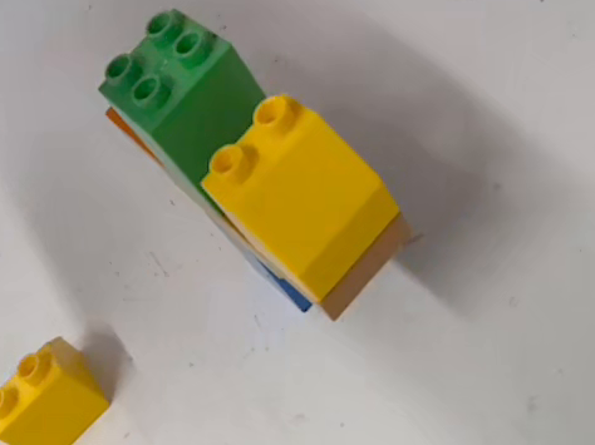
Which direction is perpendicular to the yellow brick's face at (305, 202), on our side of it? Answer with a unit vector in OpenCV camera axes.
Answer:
[0.15, 0.03, -0.99]
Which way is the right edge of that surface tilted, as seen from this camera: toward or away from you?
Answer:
away from me
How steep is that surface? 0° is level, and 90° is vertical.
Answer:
50°
